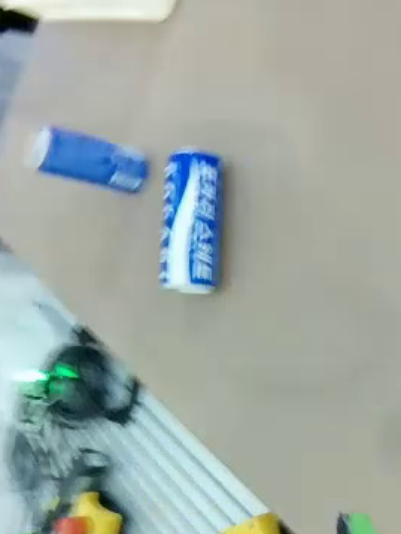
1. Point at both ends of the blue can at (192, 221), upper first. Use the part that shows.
(195, 149) and (188, 292)
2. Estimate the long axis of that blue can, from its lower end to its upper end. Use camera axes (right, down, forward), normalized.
x=0.05, y=-0.99, z=0.11
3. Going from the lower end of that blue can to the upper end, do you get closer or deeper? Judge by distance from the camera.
deeper
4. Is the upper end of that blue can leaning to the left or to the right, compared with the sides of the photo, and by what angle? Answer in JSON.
{"direction": "right", "degrees": 3}
